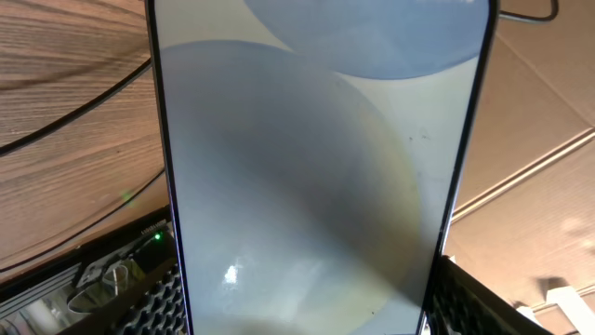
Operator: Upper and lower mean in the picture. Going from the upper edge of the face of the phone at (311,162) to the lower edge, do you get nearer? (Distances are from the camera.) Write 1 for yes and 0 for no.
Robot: 0
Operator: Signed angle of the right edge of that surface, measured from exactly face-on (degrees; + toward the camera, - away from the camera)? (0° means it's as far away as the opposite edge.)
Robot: -3
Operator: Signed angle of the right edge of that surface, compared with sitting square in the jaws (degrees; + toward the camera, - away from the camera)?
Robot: 0
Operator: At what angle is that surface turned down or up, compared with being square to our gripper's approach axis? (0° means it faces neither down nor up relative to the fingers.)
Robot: 7° up
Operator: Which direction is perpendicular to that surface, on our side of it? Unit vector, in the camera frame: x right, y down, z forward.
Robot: x=0.00, y=0.33, z=-0.94
